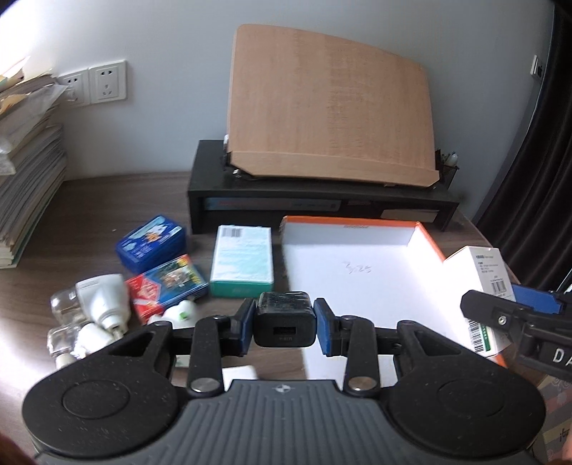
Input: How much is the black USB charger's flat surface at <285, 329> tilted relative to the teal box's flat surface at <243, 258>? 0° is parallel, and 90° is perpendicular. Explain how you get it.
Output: Normal (right, down, forward): [0.00, 0.16, -0.99]
Other normal: [0.14, -0.76, -0.64]
Result: 59 degrees.
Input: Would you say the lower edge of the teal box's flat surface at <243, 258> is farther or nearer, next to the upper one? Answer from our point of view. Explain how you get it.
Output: Normal (right, down, forward): [0.14, -0.76, -0.64]
Result: Nearer.
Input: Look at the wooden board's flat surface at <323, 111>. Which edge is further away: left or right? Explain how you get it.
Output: Normal (right, down, forward): [0.23, 0.11, -0.97]
Result: The right edge.
